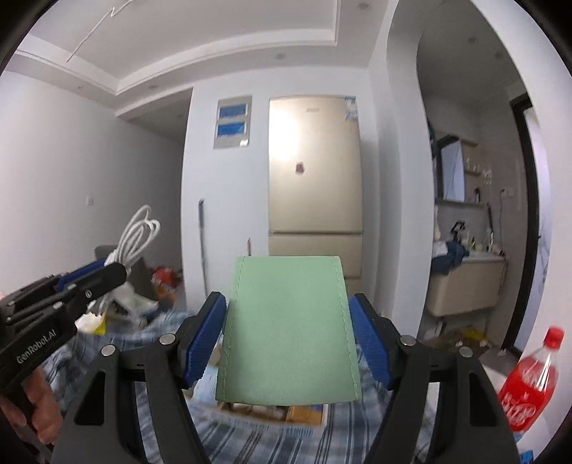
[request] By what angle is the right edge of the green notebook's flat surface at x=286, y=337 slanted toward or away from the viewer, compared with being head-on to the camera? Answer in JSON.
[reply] {"direction": "away", "degrees": 3}
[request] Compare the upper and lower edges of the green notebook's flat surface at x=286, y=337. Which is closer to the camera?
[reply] Lower
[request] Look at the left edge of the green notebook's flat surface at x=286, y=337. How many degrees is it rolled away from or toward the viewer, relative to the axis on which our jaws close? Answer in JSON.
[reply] {"direction": "toward", "degrees": 2}
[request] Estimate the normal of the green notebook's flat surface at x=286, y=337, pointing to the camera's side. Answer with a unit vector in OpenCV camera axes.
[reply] x=0.05, y=-0.74, z=-0.67
